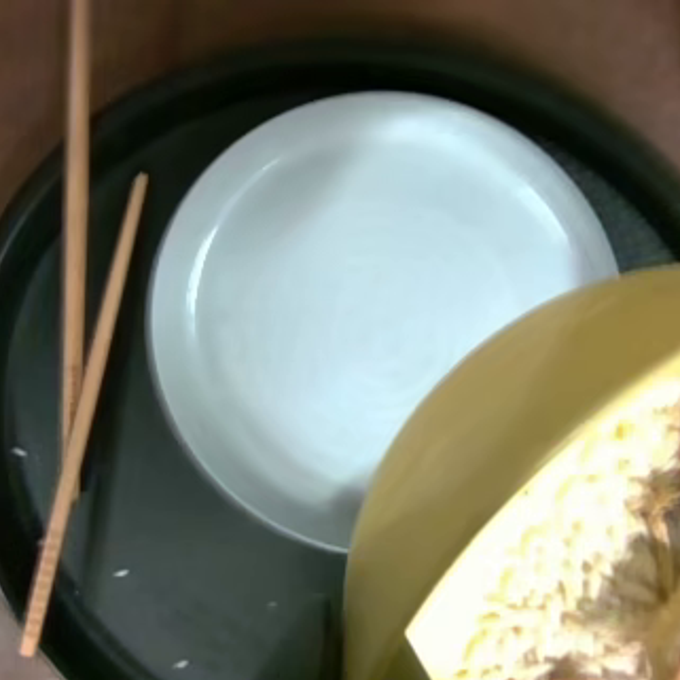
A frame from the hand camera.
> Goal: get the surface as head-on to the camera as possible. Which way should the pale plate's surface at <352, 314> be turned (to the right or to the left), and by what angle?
Turn it 8 degrees right
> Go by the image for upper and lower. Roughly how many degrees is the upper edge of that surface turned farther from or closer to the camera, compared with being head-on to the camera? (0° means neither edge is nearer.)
11 degrees closer
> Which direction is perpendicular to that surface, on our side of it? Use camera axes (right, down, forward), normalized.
(-0.15, 0.23, -0.96)
